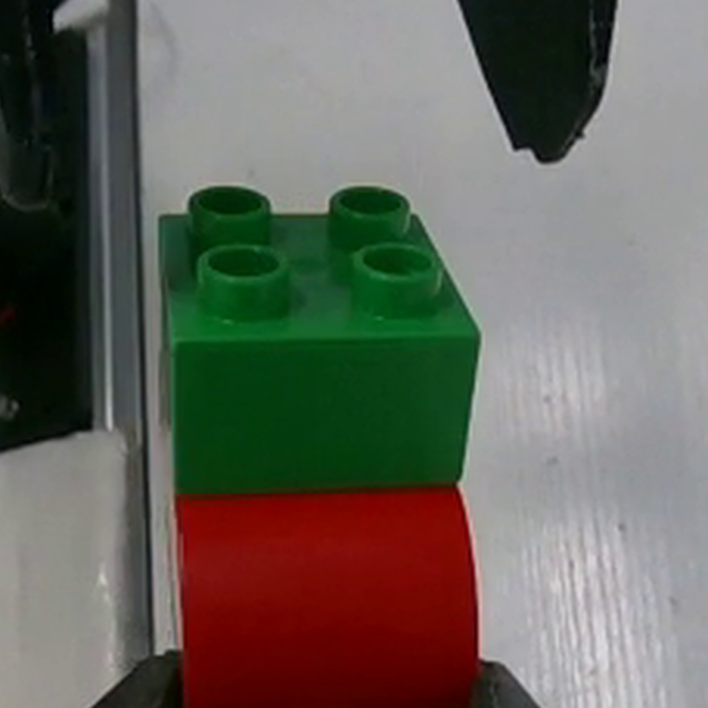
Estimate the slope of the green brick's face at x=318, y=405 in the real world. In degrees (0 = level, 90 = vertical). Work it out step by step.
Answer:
Normal (right, down, forward): x=0.15, y=0.51, z=-0.84
Up: x=-0.46, y=-0.36, z=-0.81
Result: 65 degrees
